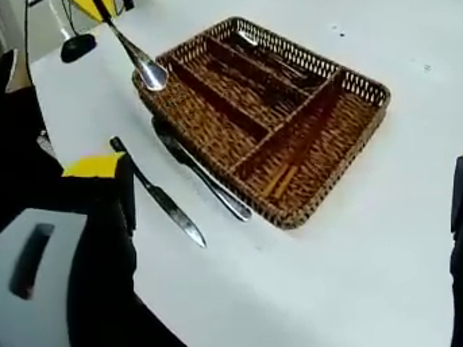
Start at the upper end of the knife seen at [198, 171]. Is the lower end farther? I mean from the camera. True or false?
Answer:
false
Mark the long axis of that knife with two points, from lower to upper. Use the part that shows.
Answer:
[249, 218] and [151, 119]
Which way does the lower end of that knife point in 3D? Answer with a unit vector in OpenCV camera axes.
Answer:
(0.68, 0.62, -0.40)
